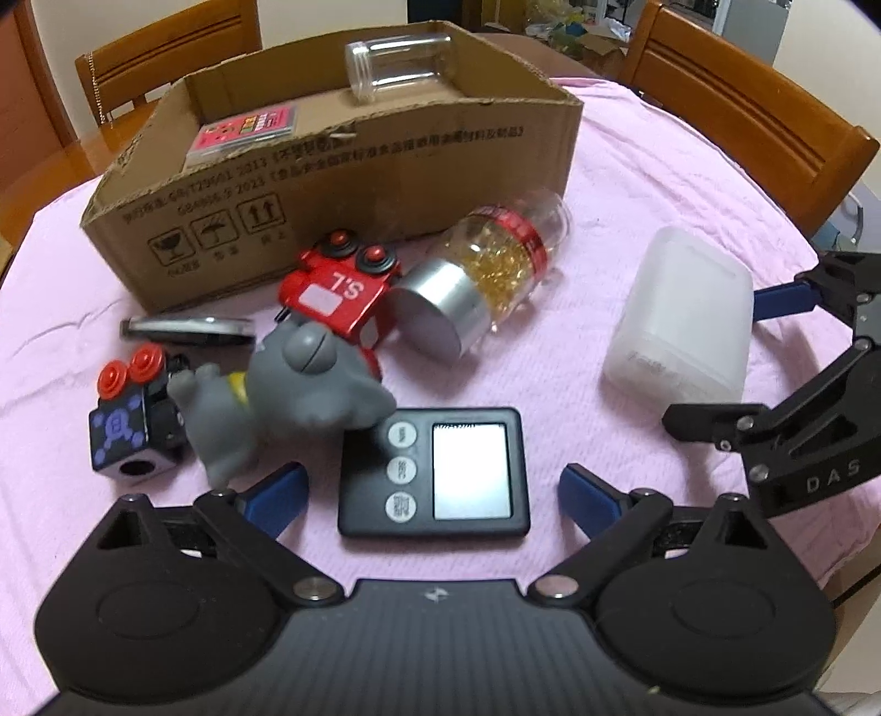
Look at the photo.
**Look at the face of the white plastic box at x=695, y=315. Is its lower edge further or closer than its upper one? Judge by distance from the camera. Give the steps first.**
Normal (right, down, forward): x=-0.03, y=-0.44, z=-0.90
Result: Closer

